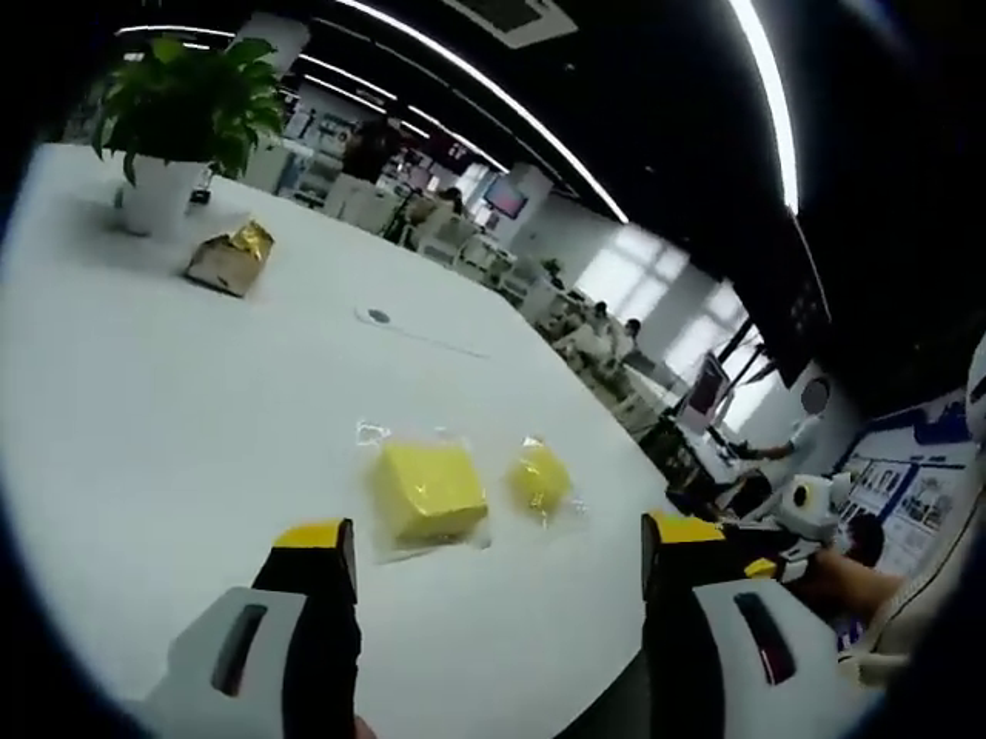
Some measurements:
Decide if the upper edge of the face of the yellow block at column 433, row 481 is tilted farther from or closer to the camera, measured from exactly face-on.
Farther.
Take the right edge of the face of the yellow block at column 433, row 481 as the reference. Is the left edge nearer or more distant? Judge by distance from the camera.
Nearer.
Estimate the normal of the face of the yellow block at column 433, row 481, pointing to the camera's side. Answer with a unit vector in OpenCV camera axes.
(0.54, -0.77, -0.35)
